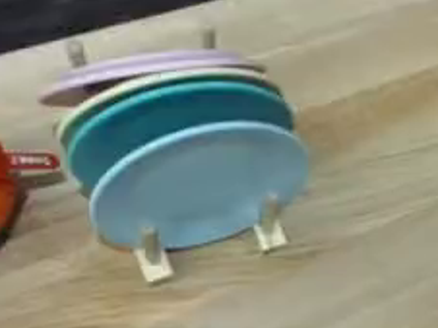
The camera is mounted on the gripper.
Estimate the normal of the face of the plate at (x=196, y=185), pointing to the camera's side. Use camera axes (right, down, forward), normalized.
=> (0.31, 0.80, -0.52)
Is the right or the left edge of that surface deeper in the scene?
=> Right.
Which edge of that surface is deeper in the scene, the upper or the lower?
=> Lower.
